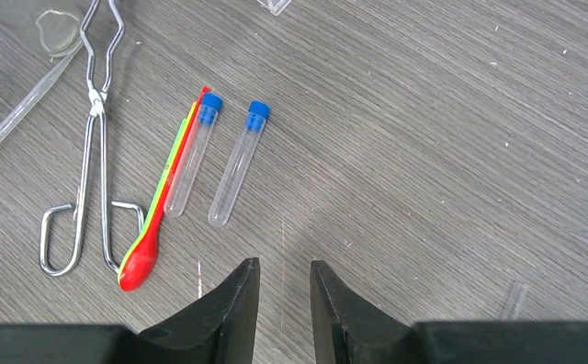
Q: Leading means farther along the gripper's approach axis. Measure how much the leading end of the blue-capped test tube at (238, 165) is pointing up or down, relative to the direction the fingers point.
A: up by 36 degrees
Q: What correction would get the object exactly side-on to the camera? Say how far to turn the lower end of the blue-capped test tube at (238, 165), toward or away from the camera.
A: turn it away from the camera by 10 degrees
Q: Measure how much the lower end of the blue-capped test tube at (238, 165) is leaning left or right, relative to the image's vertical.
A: left by 22 degrees
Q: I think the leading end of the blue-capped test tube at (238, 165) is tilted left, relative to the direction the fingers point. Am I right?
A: no
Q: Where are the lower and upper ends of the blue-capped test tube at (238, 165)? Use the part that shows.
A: (214, 226) and (263, 102)
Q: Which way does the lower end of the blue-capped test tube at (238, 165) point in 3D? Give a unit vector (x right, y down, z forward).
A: x=-0.35, y=0.92, z=-0.18
